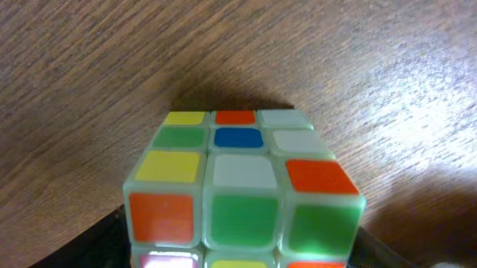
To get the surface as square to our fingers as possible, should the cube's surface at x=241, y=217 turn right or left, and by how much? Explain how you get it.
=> Normal (right, down, forward): (0.01, 0.34, -0.94)
Fingers: (-0.06, -0.45, 0.89)
Result: turn it right by 3 deg
